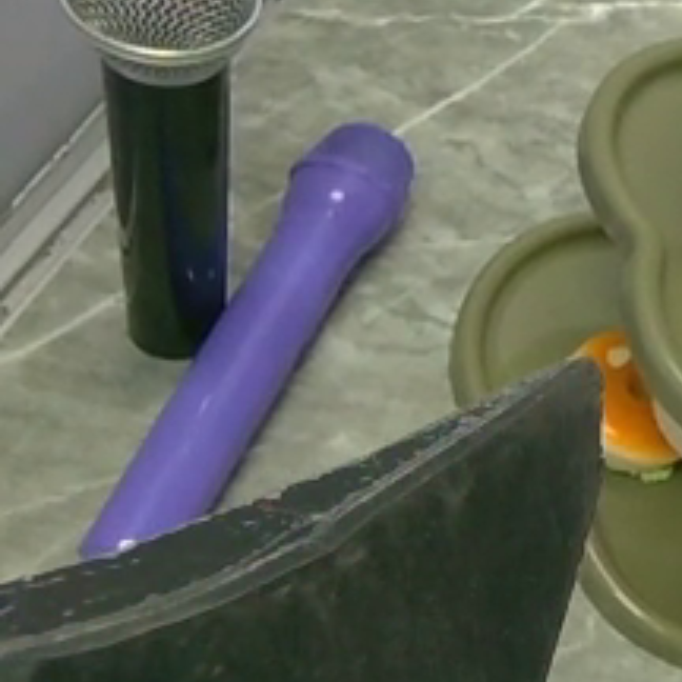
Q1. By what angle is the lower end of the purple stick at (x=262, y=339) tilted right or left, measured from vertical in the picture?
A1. Left by 31 degrees

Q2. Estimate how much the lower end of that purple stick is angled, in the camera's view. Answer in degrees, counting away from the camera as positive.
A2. -23

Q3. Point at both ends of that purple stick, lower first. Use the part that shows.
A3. (x=122, y=569) and (x=388, y=132)

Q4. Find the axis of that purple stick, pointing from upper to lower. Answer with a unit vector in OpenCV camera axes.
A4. (-0.41, 0.82, -0.40)

